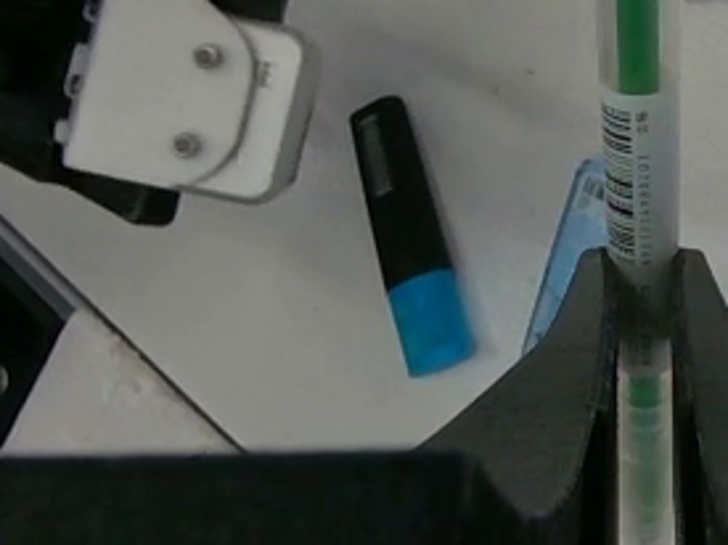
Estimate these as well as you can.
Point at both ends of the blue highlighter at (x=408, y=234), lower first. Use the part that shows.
(x=442, y=369) and (x=374, y=100)
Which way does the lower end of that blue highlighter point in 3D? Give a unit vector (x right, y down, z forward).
(0.23, 0.93, -0.29)
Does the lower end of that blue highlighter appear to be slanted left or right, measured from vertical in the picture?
right
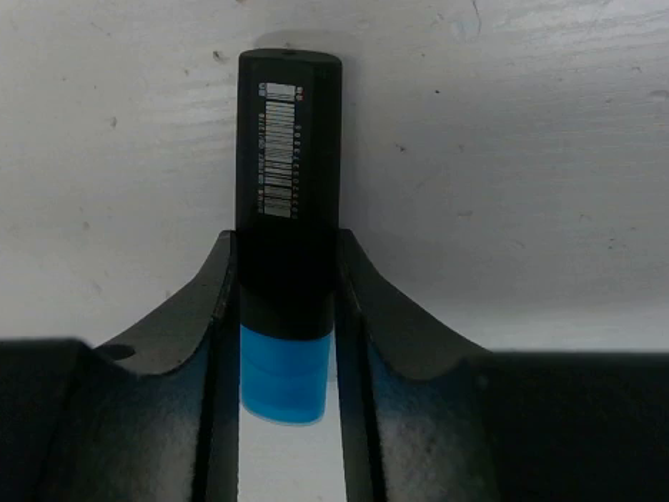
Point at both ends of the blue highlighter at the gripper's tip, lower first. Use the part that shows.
(x=283, y=423) and (x=291, y=49)
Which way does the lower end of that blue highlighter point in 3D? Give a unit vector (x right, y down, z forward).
(-0.05, 0.88, 0.48)
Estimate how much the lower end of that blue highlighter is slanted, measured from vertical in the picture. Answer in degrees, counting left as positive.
1
